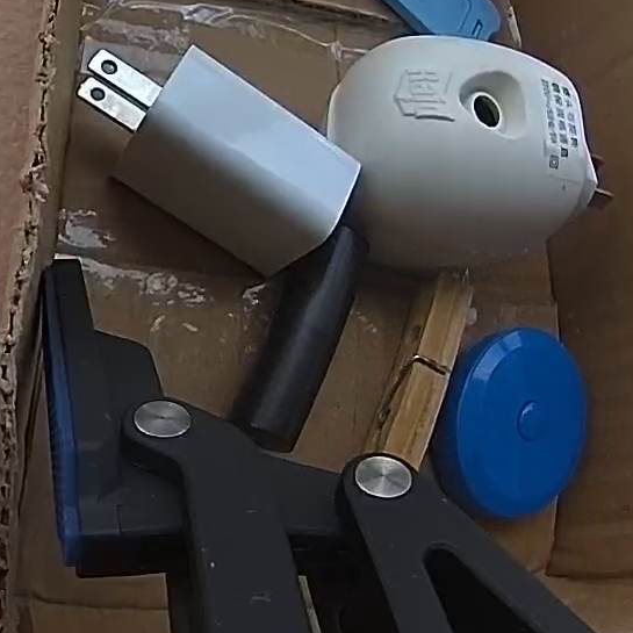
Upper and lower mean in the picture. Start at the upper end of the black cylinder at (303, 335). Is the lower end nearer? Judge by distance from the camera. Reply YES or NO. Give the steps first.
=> Ends: lower (253, 443); upper (347, 224)
Axis, upper to lower (right, down, forward): x=-0.35, y=0.89, z=-0.30
Result: YES
